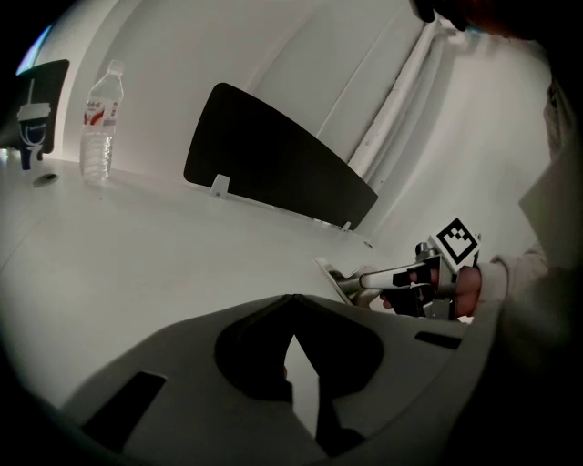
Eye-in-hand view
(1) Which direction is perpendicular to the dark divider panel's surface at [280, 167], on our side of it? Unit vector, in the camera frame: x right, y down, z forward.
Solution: [0.42, 0.60, -0.68]
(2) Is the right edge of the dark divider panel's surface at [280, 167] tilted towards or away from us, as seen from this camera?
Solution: Away.
